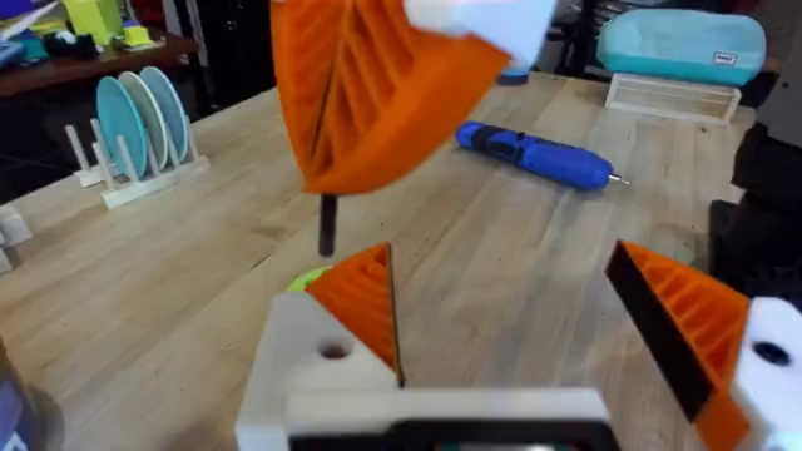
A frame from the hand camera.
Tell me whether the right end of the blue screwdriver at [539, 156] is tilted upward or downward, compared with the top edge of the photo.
Downward.
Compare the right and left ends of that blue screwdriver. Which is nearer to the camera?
The right end.
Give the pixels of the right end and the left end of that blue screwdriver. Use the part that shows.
[627, 185] and [457, 129]
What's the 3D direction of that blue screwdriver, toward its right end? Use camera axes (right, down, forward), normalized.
[0.76, 0.38, -0.53]
